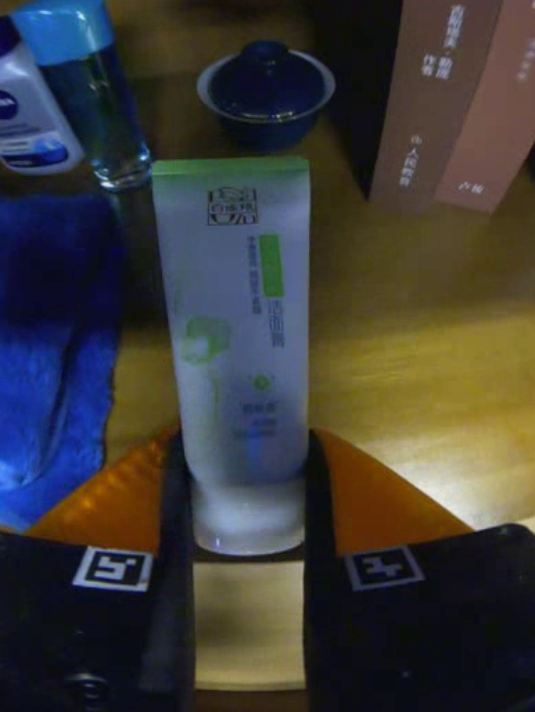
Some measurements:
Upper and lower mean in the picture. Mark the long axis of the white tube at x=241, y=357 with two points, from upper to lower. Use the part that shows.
x=233, y=157 and x=251, y=554

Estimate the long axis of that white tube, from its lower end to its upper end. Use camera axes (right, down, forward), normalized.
(-0.02, -0.93, -0.37)

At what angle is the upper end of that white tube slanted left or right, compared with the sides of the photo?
left by 3°

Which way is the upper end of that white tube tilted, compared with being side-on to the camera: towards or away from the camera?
towards the camera

